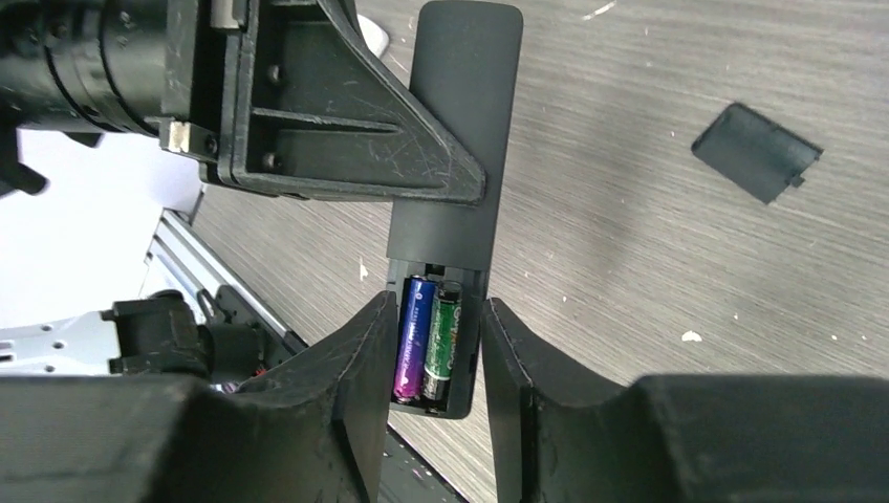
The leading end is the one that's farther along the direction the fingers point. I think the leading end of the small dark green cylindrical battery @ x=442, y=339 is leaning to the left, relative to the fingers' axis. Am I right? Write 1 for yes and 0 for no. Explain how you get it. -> Ends: upper x=451, y=281; lower x=433, y=400
Axis, lower to upper (right, down, forward): (0.15, -0.99, 0.05)
Fingers: (0.01, -0.77, 0.64)
Result: 0
